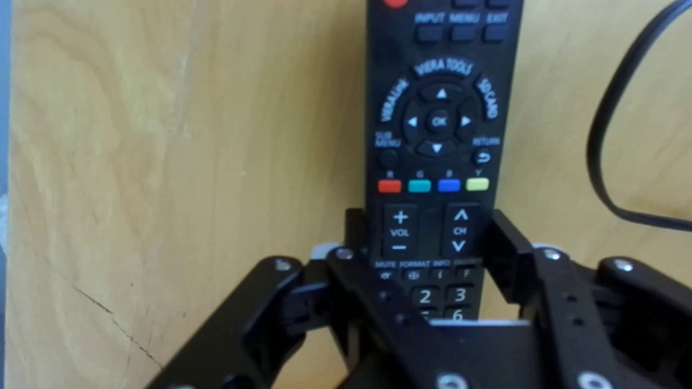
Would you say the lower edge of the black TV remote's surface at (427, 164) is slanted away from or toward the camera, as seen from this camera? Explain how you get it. Normal (right, down, forward): (0.05, 0.36, -0.93)
Result: away
